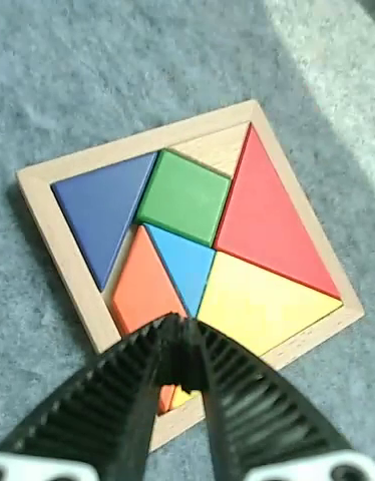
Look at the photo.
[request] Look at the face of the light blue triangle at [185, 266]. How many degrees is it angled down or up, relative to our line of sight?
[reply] Up by 13 deg
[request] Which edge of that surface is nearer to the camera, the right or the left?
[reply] Left
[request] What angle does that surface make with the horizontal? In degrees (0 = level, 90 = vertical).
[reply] 0 deg
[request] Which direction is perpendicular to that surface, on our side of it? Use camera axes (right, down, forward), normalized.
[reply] [0.32, -0.26, -0.91]
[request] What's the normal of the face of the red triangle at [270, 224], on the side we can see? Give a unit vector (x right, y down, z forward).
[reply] [0.33, -0.27, -0.91]
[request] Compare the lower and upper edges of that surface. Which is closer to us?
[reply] Lower
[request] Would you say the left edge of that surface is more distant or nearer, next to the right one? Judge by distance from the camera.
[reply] Nearer
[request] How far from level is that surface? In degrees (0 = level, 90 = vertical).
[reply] 1 deg
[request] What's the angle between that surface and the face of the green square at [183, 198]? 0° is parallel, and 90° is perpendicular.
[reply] 0 deg
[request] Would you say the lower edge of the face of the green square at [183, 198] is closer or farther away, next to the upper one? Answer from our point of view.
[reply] Closer
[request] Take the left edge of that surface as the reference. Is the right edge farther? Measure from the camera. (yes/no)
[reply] Yes
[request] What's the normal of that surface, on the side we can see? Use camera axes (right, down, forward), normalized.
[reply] [0.32, -0.27, -0.91]
